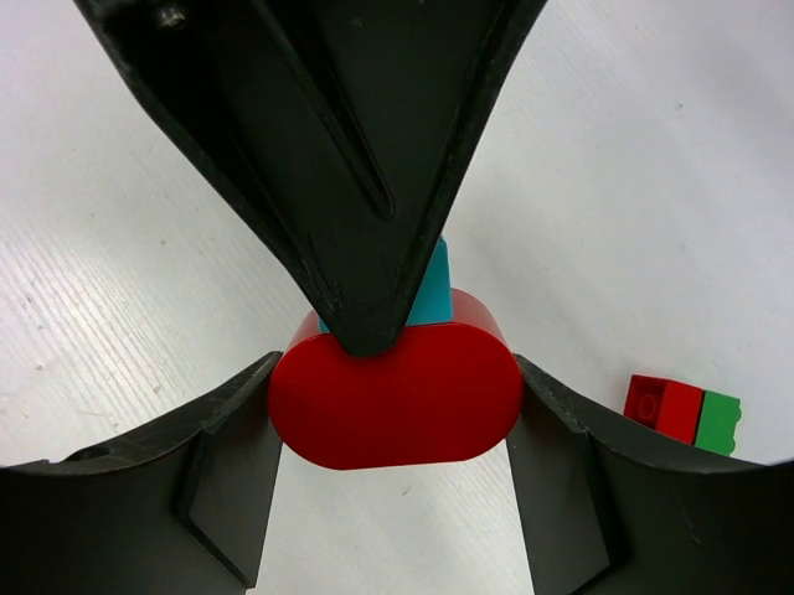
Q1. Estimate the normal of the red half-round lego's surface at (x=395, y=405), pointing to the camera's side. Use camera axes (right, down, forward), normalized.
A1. (-0.01, 0.29, -0.96)

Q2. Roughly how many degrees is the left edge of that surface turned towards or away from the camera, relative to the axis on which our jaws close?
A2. 0°

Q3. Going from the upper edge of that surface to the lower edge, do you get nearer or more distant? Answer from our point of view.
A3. more distant

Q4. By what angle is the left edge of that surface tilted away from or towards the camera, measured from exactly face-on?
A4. away from the camera by 1°

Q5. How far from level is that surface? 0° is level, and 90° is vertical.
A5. 22°

